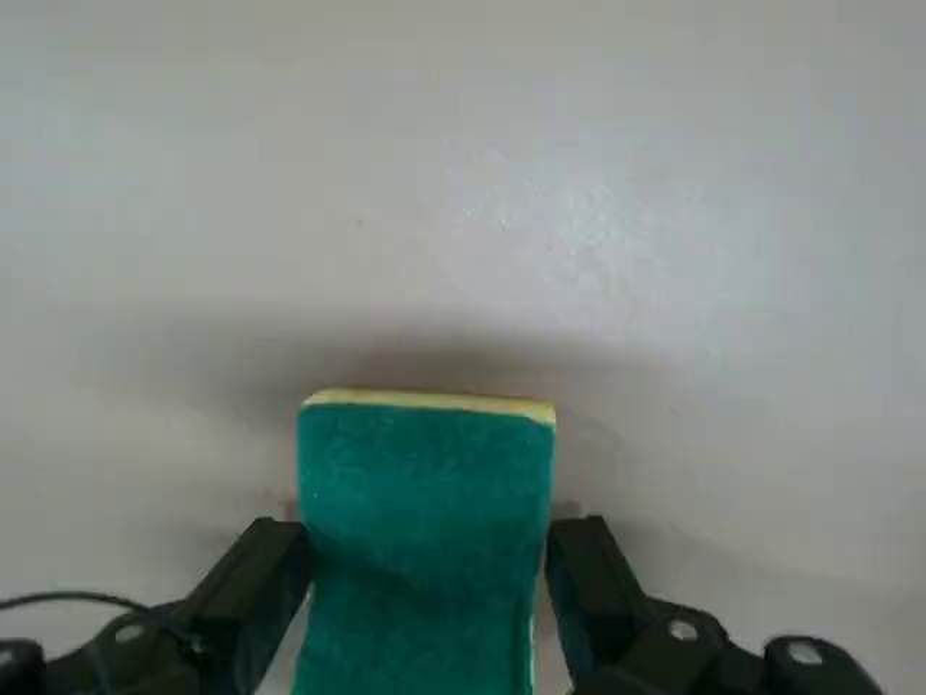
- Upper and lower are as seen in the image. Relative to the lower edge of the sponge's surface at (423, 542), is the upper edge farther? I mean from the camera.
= No
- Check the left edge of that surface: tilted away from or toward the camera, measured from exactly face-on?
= Away
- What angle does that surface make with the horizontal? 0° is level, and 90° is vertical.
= 0 degrees
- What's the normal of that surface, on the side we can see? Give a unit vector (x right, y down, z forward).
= (-0.07, 0.07, -0.99)
